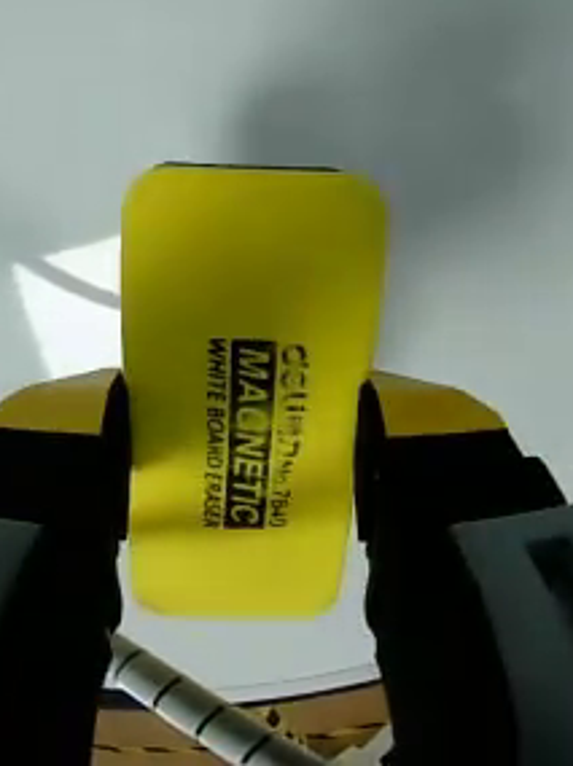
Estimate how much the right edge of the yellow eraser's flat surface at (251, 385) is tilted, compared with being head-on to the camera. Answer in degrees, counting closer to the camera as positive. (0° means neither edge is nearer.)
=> -1
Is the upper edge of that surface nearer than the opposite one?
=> Yes
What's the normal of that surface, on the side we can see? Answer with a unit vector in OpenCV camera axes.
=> [0.07, 0.38, -0.92]
